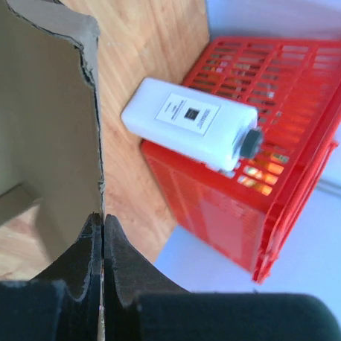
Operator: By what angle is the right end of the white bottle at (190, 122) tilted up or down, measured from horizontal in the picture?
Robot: Down by 20°.
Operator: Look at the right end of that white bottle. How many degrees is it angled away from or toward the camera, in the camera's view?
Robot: Toward by 23°.
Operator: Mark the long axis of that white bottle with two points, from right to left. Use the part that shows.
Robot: (258, 147) and (127, 98)
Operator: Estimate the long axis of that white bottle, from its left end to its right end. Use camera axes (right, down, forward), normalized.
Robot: x=0.84, y=0.40, z=-0.36
